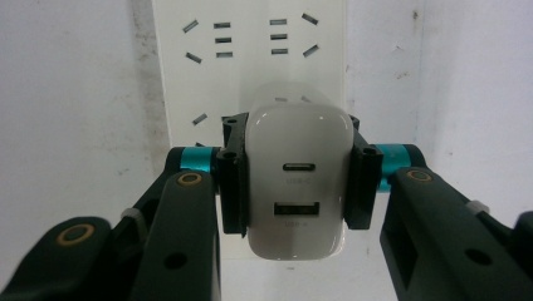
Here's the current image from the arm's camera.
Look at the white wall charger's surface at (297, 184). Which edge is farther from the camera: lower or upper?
the lower edge
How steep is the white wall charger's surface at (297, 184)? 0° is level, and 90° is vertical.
5 degrees
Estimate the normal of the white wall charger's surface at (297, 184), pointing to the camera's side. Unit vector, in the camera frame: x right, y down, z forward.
[0.00, 0.29, -0.96]
